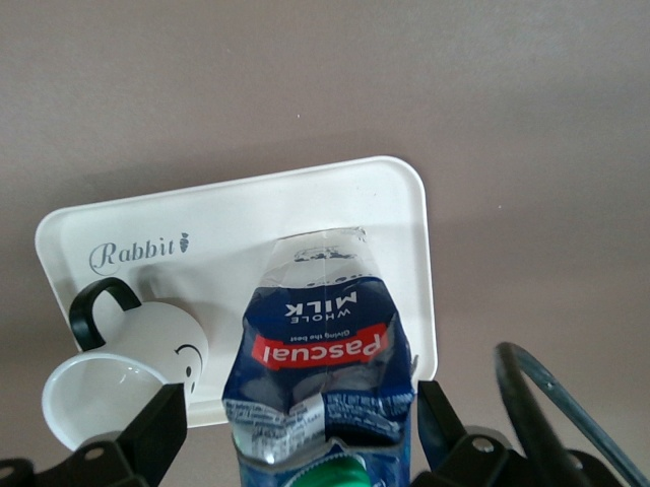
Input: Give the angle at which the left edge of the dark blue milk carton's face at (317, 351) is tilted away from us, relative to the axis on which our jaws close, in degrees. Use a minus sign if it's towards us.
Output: 4
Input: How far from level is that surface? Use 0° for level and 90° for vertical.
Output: 86°
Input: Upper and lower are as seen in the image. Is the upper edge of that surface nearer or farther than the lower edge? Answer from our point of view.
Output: farther
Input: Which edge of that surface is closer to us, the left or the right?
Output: the right edge
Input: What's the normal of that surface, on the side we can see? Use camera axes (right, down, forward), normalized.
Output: (-0.08, -0.92, -0.38)
